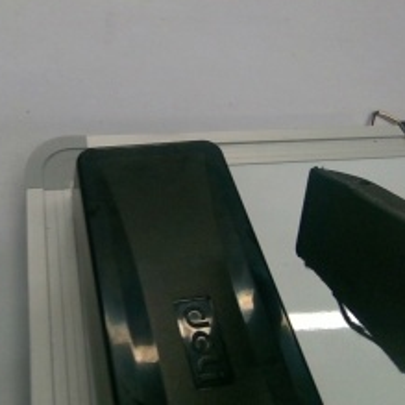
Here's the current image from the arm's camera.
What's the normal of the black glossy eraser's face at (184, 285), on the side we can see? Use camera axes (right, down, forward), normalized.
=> [0.27, -0.52, -0.81]
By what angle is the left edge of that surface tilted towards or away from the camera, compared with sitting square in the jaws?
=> towards by 3 deg
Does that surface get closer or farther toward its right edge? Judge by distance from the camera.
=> farther
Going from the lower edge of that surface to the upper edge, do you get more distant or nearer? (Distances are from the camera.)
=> more distant
